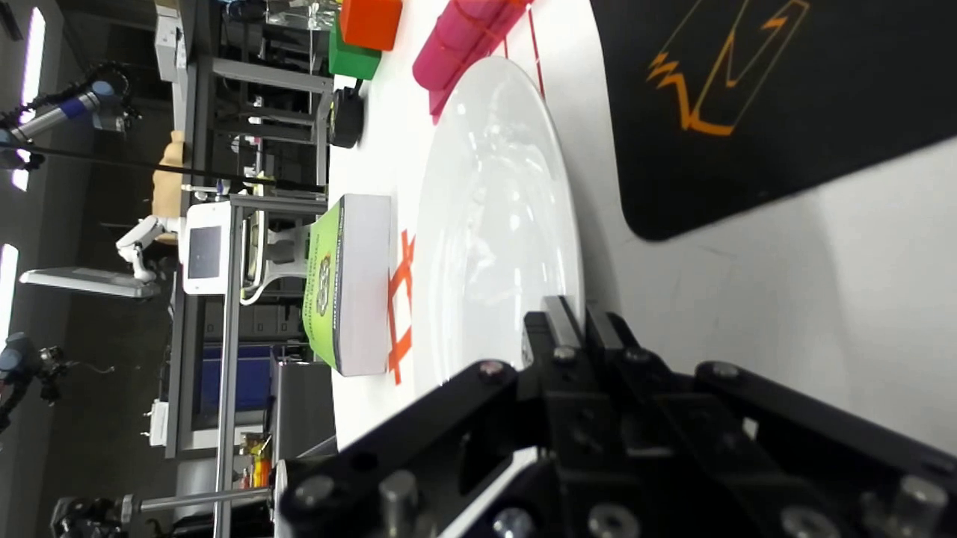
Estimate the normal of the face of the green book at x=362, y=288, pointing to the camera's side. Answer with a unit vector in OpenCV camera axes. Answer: [0.25, -0.04, -0.97]
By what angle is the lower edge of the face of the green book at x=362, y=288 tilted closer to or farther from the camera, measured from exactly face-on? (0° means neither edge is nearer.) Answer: 0 deg
